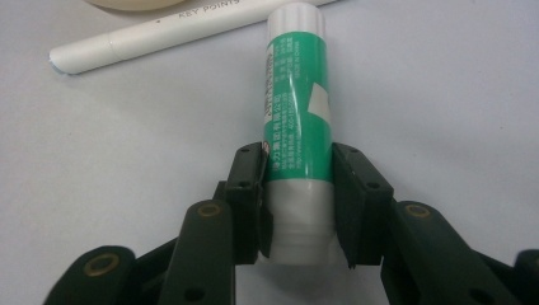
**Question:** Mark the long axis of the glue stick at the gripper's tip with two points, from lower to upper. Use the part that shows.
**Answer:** (304, 263) and (292, 3)

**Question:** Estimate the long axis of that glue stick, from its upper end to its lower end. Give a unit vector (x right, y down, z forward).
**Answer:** [0.03, 0.99, -0.13]

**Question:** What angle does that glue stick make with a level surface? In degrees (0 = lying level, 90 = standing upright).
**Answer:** 8°

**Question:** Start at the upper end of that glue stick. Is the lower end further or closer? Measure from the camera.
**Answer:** closer

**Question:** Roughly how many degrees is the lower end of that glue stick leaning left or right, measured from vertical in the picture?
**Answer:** 3° right

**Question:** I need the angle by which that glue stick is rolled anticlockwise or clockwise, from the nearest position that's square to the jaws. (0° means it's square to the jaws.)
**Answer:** 2° anticlockwise

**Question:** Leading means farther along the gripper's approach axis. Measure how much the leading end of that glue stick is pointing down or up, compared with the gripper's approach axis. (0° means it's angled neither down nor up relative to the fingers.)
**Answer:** 65° up

